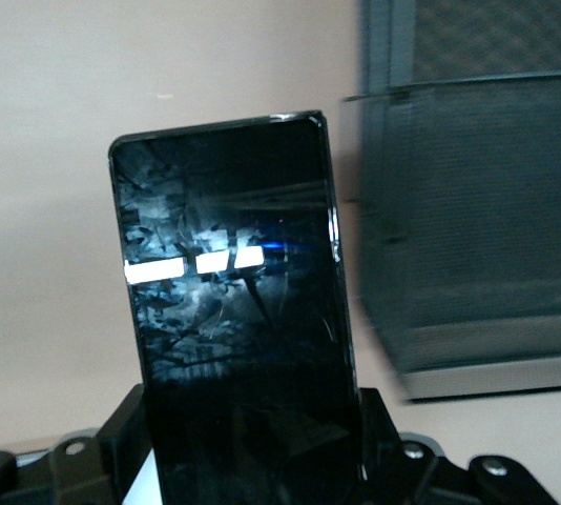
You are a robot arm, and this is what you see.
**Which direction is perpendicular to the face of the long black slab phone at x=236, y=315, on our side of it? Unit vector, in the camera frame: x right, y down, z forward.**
[-0.05, 0.10, -0.99]

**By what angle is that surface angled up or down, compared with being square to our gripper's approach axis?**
Up by 1°

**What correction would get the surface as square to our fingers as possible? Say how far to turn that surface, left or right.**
Turn it right by 3°

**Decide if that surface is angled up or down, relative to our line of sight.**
Down

